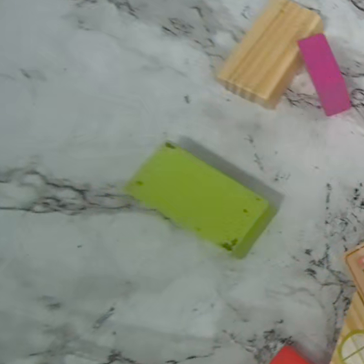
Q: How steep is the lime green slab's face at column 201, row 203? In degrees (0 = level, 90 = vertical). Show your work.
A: Normal (right, down, forward): [-0.39, -0.32, -0.86]
Up: [-0.39, -0.33, -0.86]
Result: 1 degree
